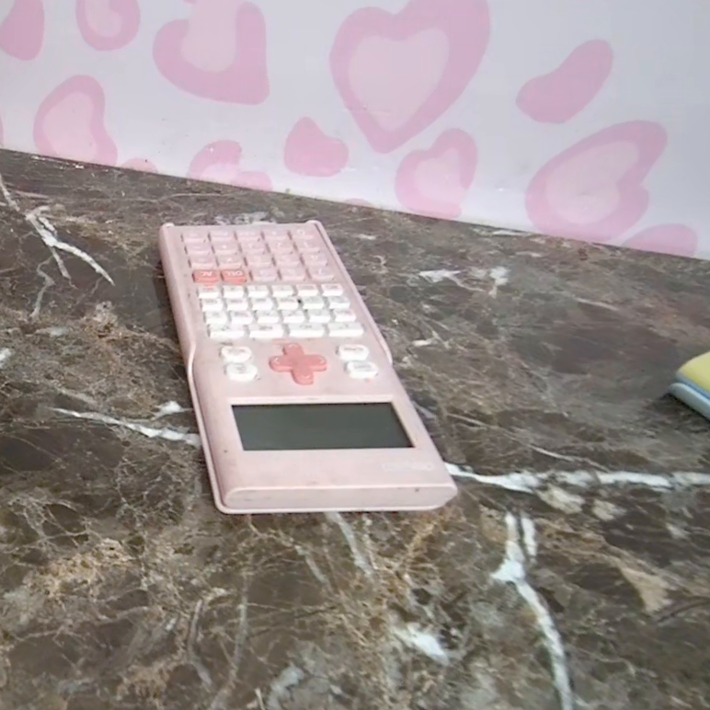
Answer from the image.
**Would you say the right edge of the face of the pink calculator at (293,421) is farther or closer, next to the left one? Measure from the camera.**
Farther

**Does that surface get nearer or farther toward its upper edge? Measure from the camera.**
Farther

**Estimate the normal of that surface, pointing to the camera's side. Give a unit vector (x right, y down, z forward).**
(0.28, -0.78, -0.57)

